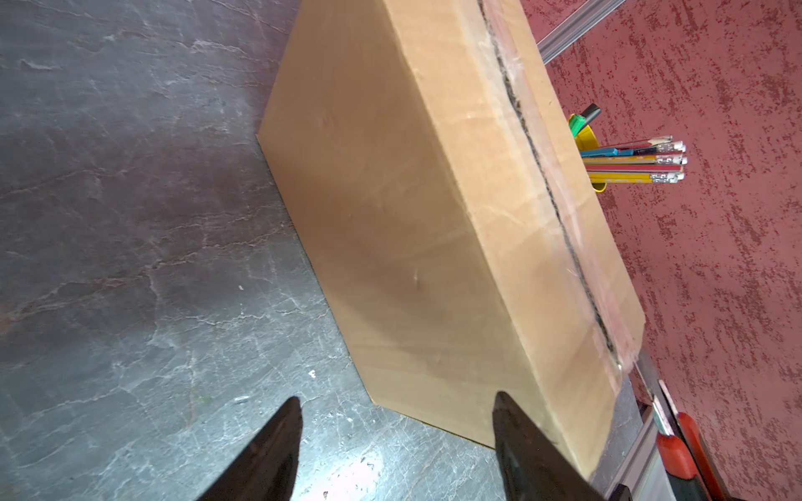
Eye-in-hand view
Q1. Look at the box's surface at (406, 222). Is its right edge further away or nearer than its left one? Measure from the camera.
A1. Nearer

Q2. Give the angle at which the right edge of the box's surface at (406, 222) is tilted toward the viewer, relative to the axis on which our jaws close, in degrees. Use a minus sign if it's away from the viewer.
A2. 47

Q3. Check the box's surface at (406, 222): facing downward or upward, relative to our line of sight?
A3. Down

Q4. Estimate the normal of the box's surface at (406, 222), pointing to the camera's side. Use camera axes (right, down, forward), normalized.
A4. x=-0.72, y=0.36, z=-0.60

